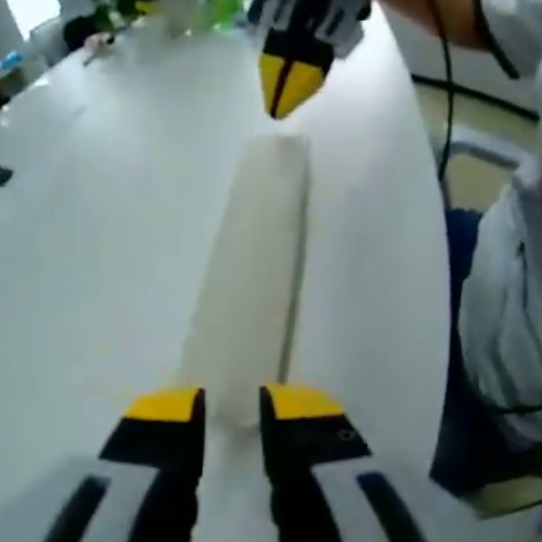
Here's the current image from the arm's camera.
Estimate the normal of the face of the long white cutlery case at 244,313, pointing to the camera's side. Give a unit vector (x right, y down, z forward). (-0.06, -0.53, -0.85)
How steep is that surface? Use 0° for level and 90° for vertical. 1 degree.
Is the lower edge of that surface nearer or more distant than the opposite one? Nearer.
